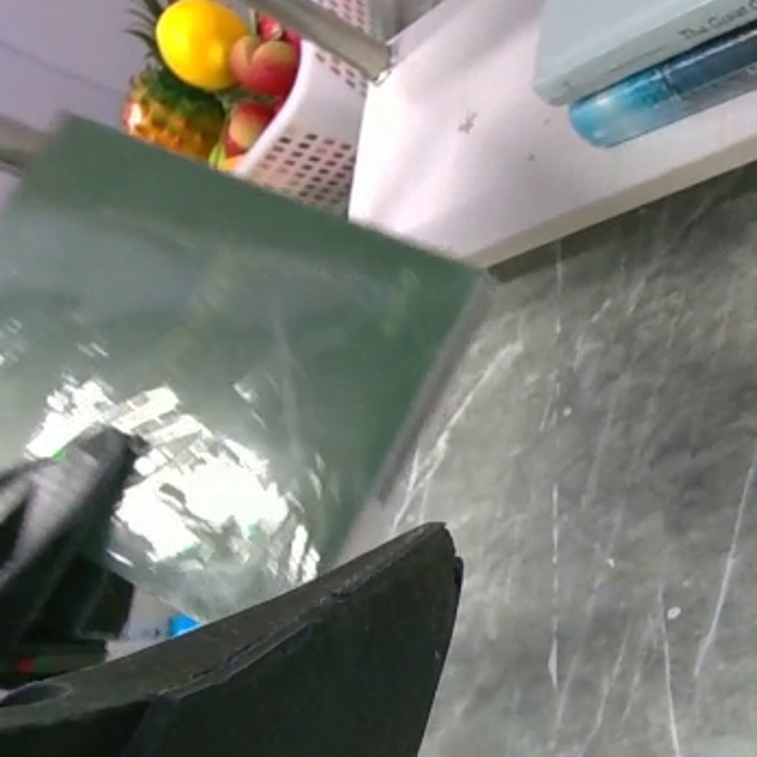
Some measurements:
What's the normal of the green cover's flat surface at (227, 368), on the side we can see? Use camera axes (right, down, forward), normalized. (-0.53, -0.26, -0.81)
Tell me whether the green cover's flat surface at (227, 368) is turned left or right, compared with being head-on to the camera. left
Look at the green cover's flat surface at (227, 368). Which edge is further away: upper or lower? the upper edge
